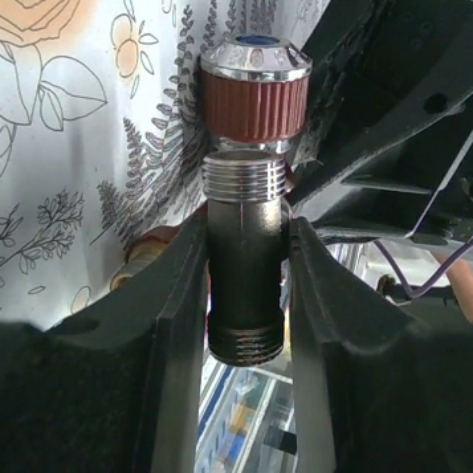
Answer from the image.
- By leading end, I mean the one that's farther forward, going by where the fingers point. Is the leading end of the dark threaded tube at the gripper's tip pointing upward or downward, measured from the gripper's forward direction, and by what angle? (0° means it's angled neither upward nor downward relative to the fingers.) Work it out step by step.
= Ends: upper column 241, row 150; lower column 248, row 366
Axis, lower to upper (right, down, forward): (-0.04, -0.97, -0.25)
Fingers: (0.02, -0.85, 0.52)
Result: Up by 46 degrees.
